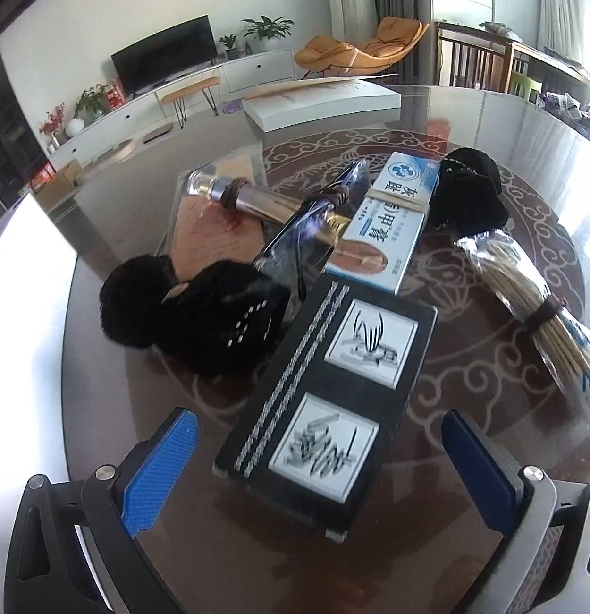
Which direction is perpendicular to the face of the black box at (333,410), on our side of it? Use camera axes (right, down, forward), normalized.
(-0.14, -0.53, -0.84)
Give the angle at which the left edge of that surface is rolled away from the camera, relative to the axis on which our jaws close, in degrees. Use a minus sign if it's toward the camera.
5
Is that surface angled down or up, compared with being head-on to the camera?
Up.
